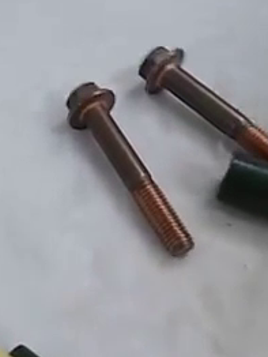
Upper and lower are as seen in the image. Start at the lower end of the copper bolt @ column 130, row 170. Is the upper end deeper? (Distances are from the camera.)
Yes.
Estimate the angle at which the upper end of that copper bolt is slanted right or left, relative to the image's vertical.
Left by 33 deg.
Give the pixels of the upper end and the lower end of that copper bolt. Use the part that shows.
column 76, row 87 and column 185, row 253
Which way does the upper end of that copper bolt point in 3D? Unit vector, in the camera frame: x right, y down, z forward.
x=-0.49, y=-0.77, z=0.40
